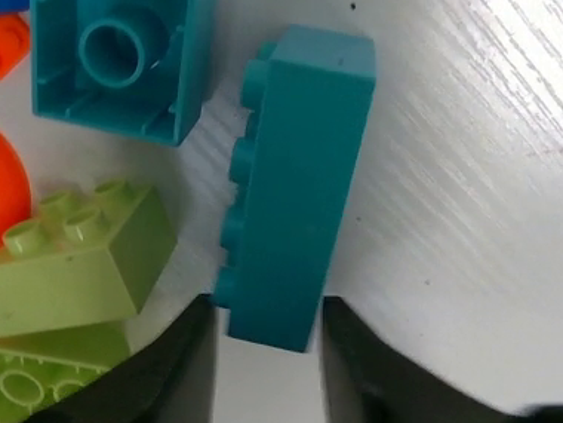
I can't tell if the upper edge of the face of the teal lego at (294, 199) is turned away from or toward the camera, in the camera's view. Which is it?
Toward the camera
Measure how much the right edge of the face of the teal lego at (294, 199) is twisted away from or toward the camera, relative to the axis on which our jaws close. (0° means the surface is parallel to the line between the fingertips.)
7° toward the camera
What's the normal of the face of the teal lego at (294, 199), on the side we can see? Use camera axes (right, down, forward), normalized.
x=-0.11, y=0.45, z=-0.89
